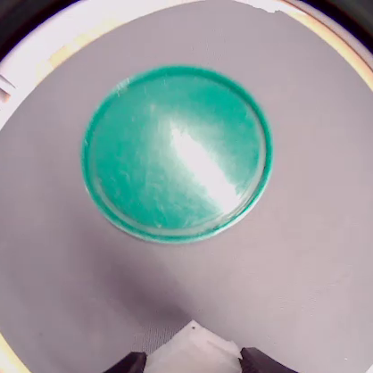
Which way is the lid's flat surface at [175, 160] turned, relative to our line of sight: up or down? Up.
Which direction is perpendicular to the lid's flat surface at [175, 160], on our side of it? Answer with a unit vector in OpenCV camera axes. (0.02, -0.13, -0.99)
